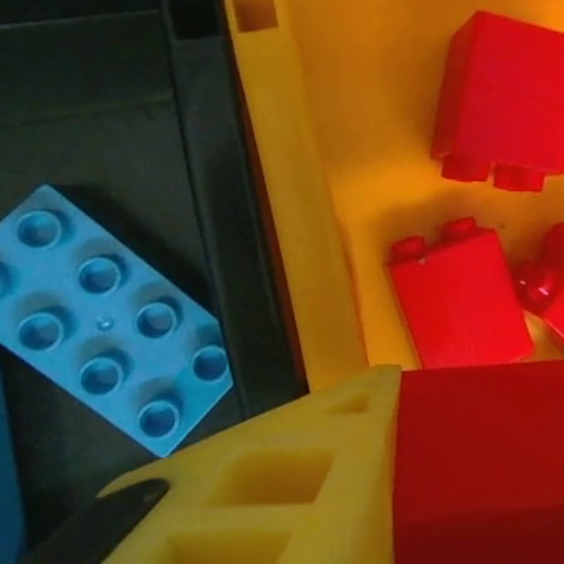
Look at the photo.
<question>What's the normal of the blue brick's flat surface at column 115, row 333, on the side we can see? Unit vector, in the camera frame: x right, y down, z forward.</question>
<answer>(-0.01, 0.07, -1.00)</answer>
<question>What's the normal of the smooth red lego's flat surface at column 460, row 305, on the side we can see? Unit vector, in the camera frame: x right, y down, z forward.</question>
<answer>(-0.06, 0.13, -0.99)</answer>
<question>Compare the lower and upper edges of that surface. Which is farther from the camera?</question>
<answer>Lower</answer>
